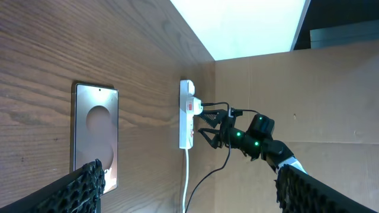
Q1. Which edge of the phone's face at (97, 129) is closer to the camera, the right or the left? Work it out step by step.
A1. Normal (right, down, forward): x=0.92, y=-0.01, z=-0.39
Result: the left edge

